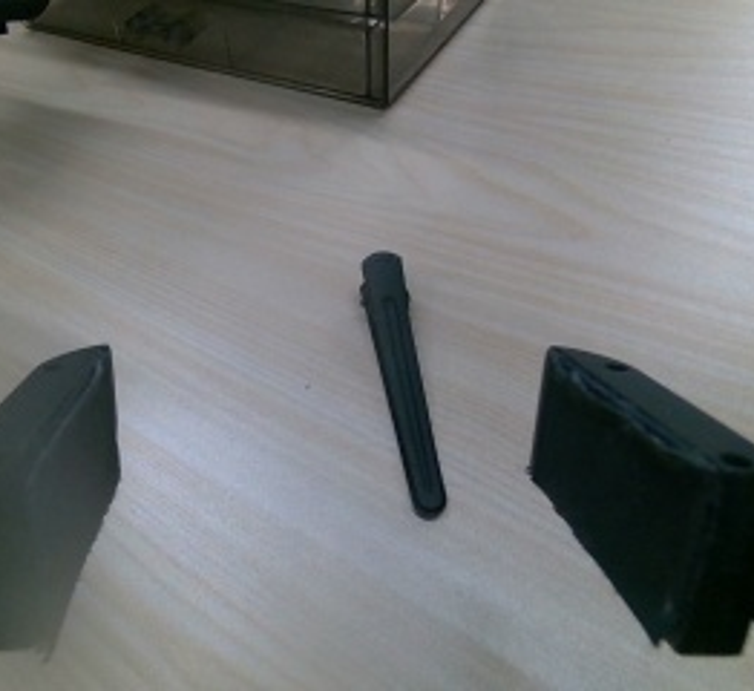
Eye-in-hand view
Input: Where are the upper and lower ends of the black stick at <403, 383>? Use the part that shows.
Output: <374, 252> and <432, 519>
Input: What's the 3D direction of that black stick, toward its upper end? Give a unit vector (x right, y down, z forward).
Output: x=-0.17, y=-0.84, z=0.52
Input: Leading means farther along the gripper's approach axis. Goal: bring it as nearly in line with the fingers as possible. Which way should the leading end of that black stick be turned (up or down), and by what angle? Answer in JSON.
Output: {"turn": "down", "degrees": 39}
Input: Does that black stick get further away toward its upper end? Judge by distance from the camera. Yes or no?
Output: Yes.
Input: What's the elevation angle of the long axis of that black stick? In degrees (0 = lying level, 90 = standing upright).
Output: 5°.
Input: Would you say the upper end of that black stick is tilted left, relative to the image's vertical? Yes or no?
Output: Yes.
